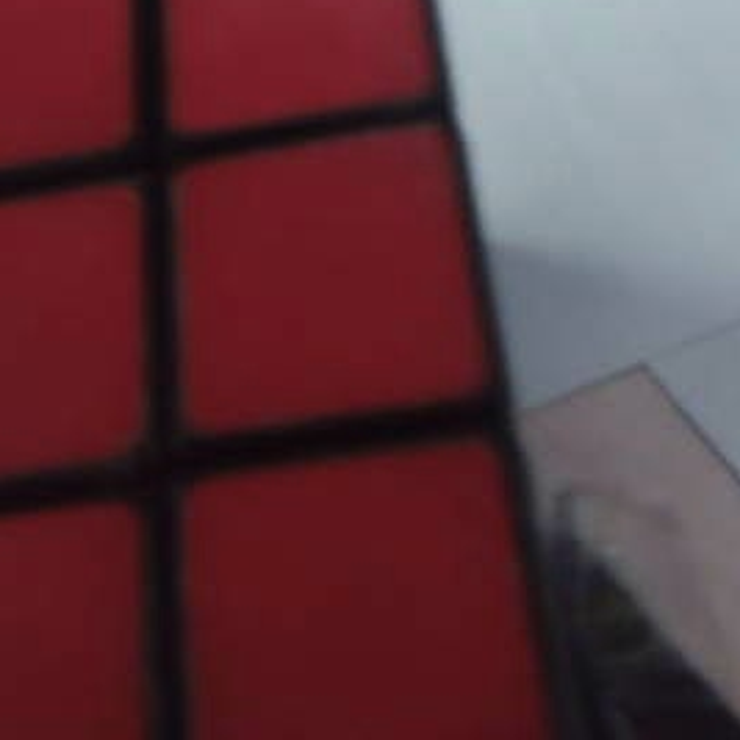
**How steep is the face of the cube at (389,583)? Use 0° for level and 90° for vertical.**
10 degrees

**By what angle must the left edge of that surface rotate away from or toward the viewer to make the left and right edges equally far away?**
turn it toward the viewer by 4 degrees

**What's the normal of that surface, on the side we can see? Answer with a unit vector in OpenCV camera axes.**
x=-0.09, y=-0.27, z=-0.96

